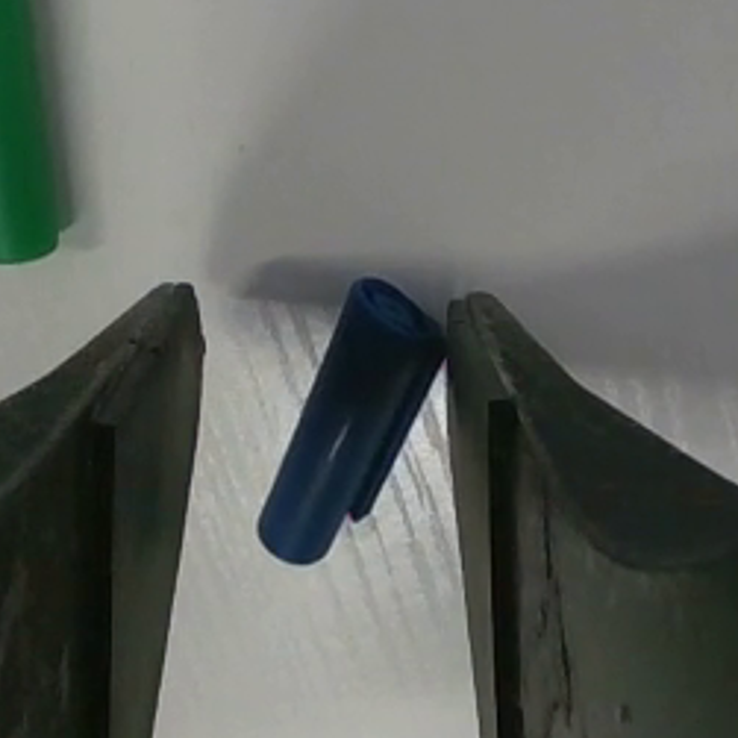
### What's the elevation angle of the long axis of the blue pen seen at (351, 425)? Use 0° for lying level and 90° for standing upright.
5 degrees

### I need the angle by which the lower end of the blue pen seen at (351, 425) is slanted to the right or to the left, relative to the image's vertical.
26 degrees left

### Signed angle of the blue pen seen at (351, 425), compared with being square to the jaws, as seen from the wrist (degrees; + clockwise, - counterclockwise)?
27

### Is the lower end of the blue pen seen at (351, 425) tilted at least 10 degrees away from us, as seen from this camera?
yep

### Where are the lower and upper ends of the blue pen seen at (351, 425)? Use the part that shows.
(284, 560) and (416, 296)

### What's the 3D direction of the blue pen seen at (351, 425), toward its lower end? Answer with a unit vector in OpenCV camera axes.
x=-0.40, y=0.81, z=0.43

